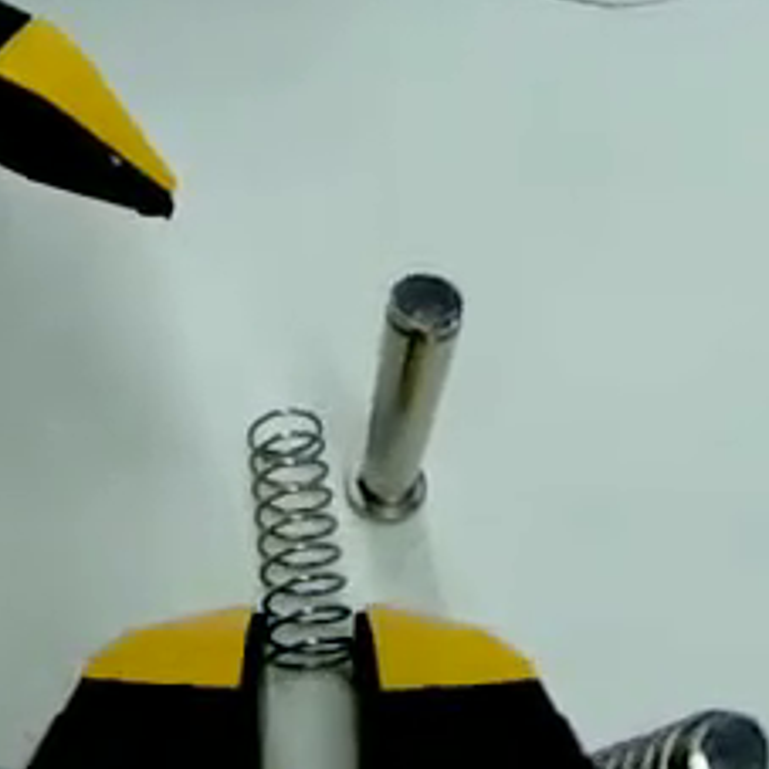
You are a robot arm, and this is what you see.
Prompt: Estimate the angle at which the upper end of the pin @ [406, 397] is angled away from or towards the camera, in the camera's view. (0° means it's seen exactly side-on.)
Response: Towards the camera by 56°.

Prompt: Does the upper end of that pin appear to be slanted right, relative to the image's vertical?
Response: Yes.

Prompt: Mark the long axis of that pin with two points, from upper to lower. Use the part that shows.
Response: [426, 274] and [383, 521]

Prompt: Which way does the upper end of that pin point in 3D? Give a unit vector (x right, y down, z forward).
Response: x=0.08, y=-0.60, z=-0.79

